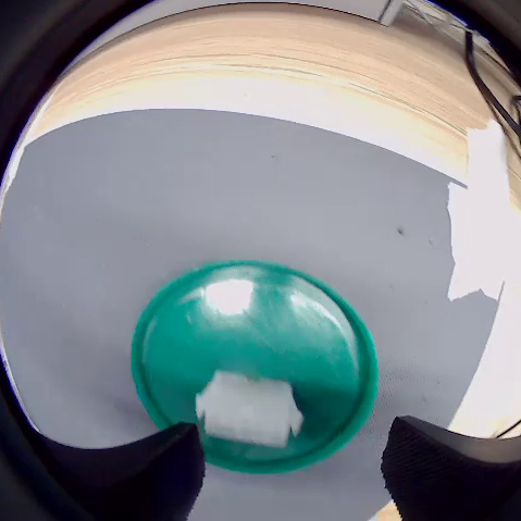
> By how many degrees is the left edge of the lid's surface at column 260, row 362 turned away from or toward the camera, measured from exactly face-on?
5 degrees away.
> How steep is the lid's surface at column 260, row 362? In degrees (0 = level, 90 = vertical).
1 degree.
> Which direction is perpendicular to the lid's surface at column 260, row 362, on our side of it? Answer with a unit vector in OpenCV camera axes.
[-0.09, 0.04, -1.00]
